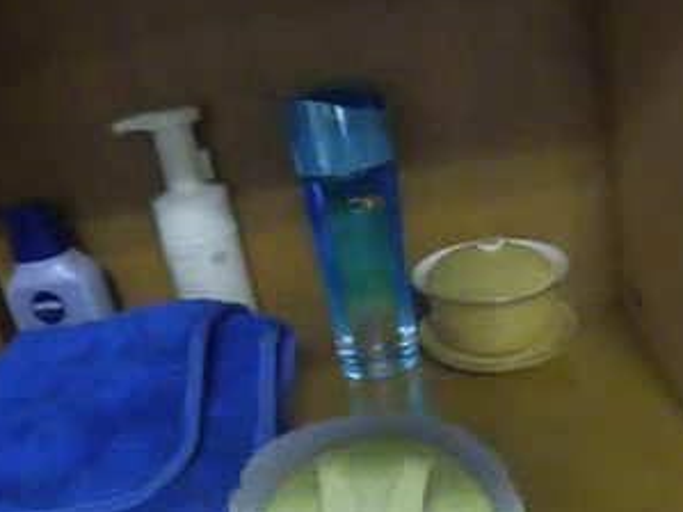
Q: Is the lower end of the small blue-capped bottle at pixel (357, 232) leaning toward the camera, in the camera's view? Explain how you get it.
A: Ends: lower (384, 376); upper (330, 88)
Axis, upper to lower (right, down, forward): [0.16, 0.89, 0.43]
Result: Nope.
